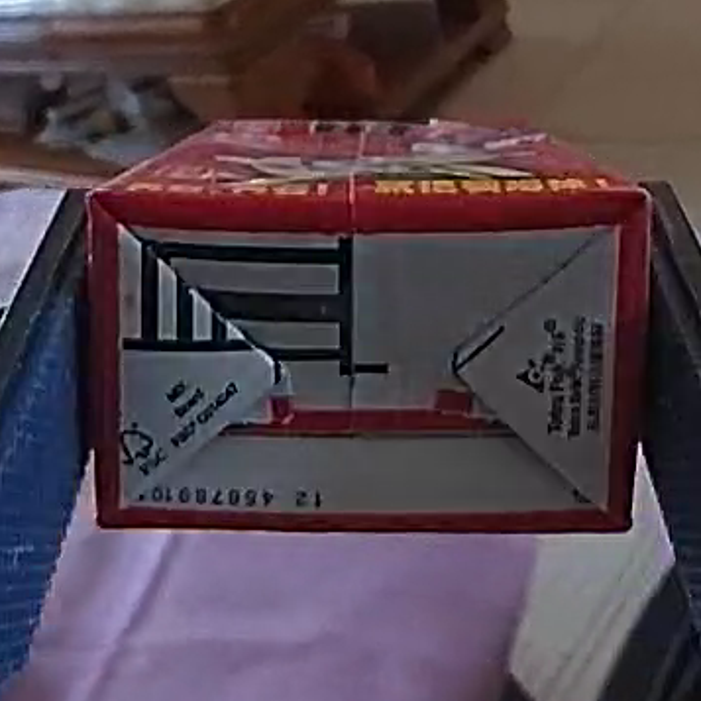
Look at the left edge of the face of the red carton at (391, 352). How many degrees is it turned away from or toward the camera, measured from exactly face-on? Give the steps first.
Normal (right, down, forward): (-0.06, 0.20, -0.98)
Result: Away by 2°

